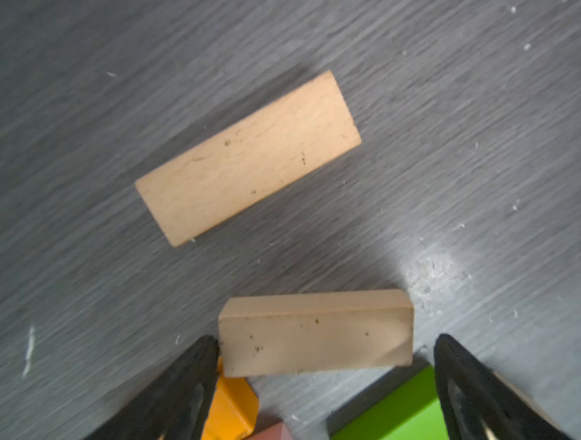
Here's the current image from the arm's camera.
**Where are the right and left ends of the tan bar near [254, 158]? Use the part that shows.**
[347, 105] and [150, 216]

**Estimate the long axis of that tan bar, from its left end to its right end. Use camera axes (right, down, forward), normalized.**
(0.88, -0.46, -0.14)

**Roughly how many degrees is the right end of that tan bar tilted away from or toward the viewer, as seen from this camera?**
10° toward the viewer

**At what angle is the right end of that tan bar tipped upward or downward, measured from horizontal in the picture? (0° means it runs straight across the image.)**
29° upward

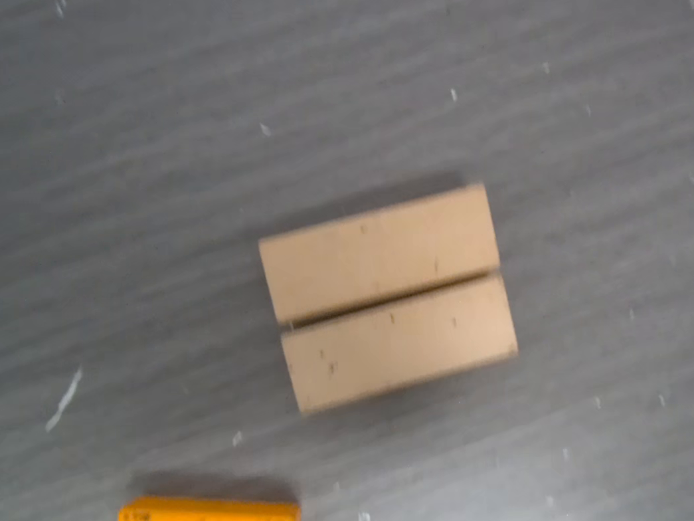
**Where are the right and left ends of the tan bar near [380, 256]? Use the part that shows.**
[494, 225] and [267, 287]

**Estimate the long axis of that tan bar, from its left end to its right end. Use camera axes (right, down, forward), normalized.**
(0.97, -0.25, -0.02)

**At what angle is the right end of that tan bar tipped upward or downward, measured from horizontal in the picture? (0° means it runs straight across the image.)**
15° upward

